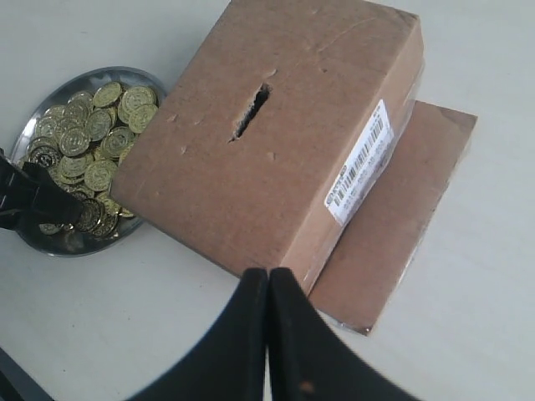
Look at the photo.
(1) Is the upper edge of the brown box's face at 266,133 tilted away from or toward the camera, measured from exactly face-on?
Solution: Away
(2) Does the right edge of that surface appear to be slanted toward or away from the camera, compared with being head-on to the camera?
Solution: Toward
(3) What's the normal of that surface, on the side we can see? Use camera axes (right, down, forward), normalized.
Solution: (-0.25, -0.31, -0.92)
